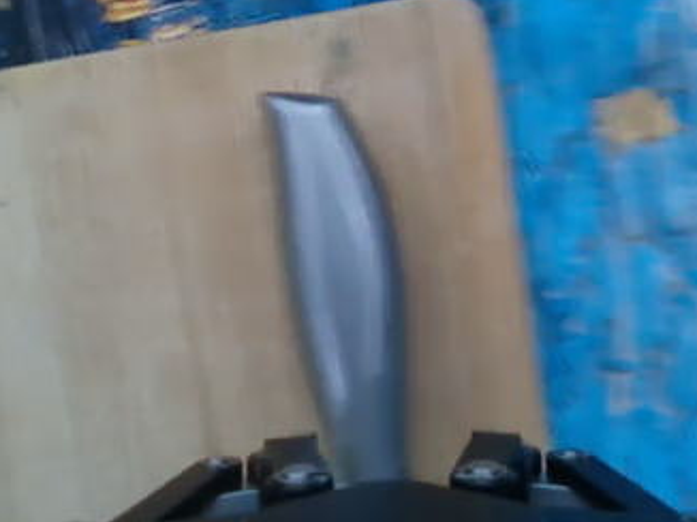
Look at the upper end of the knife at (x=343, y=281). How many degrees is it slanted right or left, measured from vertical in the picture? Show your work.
Ends: upper (x=314, y=87); lower (x=372, y=484)
Result: 8° left
